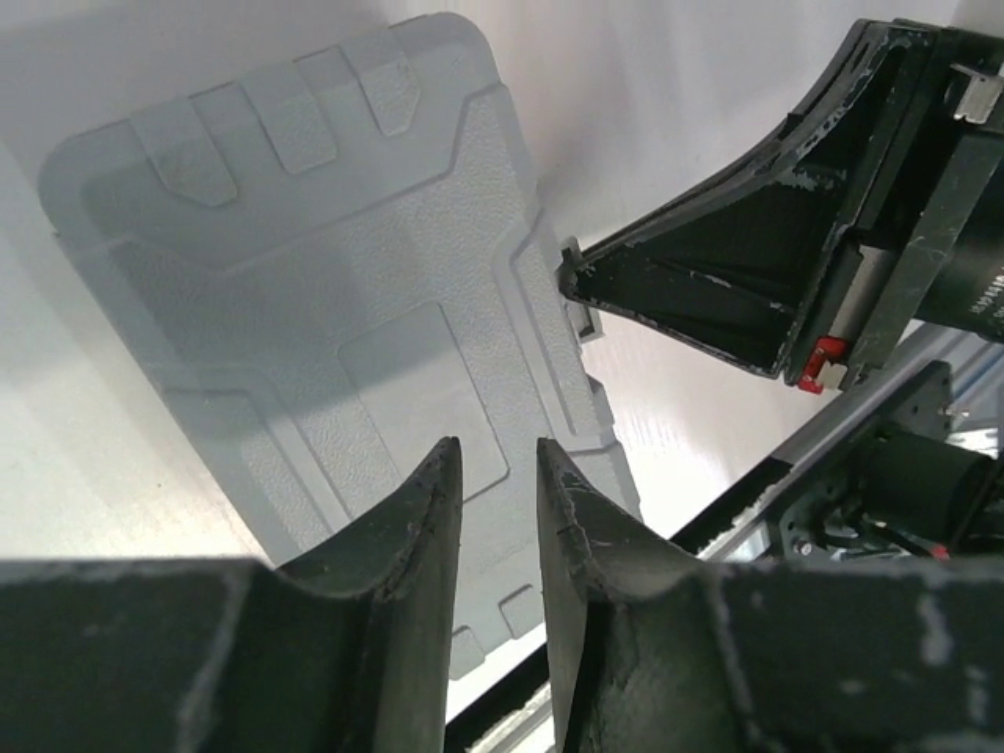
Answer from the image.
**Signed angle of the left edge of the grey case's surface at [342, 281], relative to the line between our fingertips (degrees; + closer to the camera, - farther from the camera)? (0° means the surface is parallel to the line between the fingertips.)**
24

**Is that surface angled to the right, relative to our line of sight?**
yes

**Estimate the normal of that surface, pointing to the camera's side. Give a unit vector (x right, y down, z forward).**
(0.40, 0.27, -0.88)

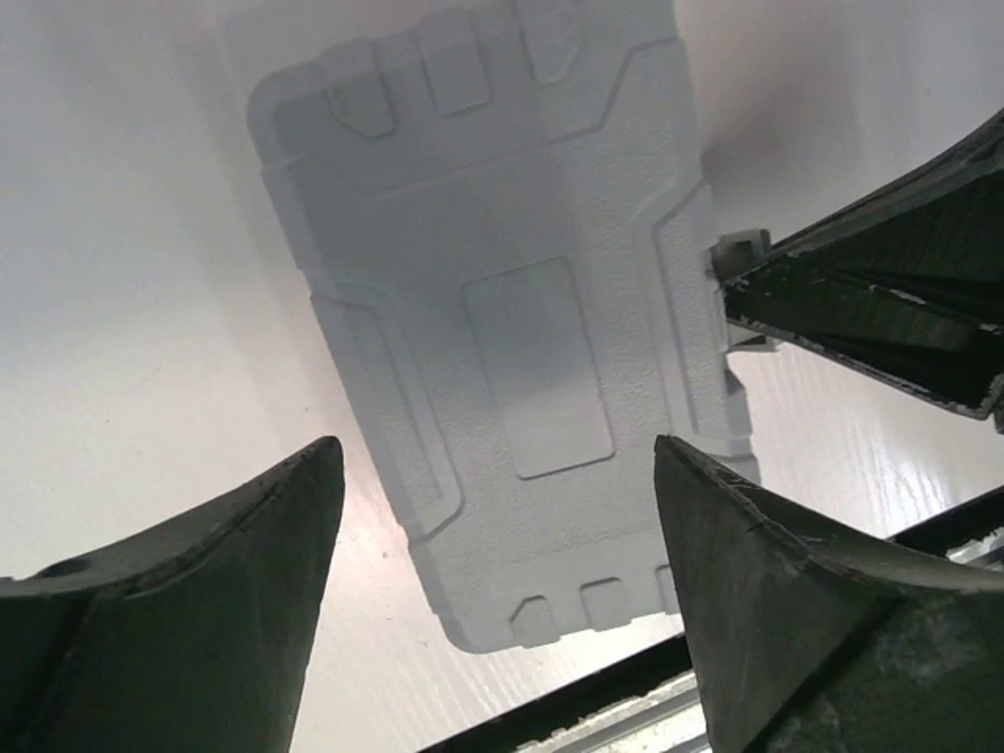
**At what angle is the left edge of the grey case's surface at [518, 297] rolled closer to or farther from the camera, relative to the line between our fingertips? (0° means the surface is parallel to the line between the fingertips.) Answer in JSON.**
{"direction": "none", "degrees": 0}

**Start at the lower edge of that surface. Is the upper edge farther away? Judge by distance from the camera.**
no

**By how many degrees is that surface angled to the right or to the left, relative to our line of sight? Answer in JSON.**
{"direction": "right", "degrees": 1}

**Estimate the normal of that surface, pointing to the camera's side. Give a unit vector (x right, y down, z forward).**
(0.00, 0.31, -0.95)

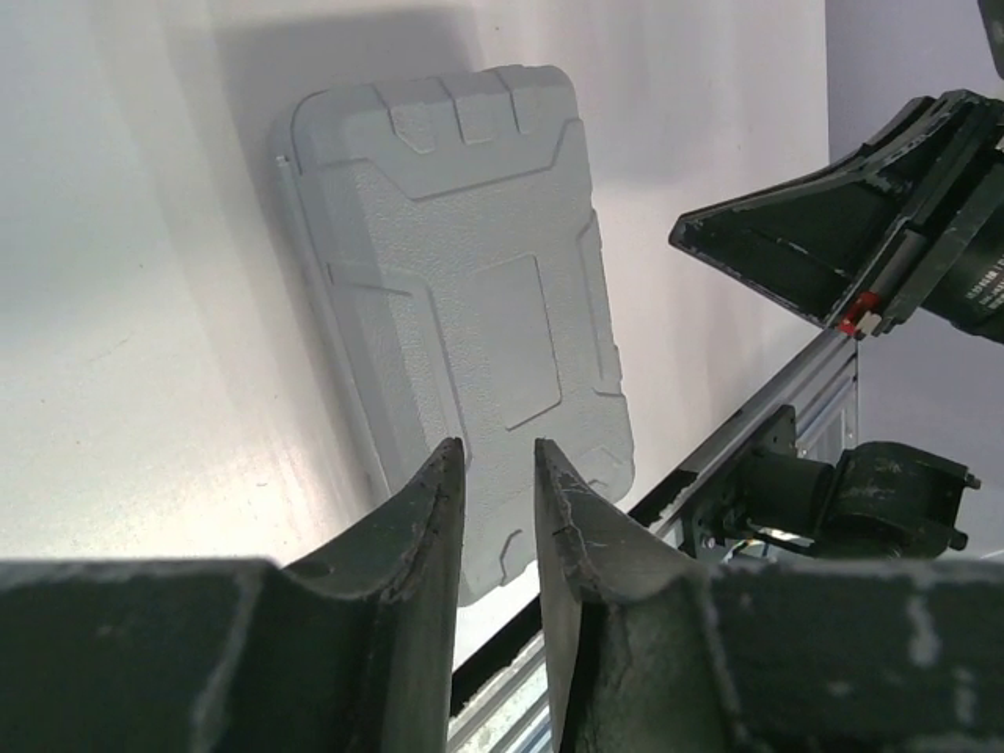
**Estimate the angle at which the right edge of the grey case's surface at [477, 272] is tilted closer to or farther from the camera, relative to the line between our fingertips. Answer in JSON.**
{"direction": "farther", "degrees": 38}

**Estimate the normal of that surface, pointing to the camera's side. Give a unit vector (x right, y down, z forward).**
(0.61, 0.14, -0.78)

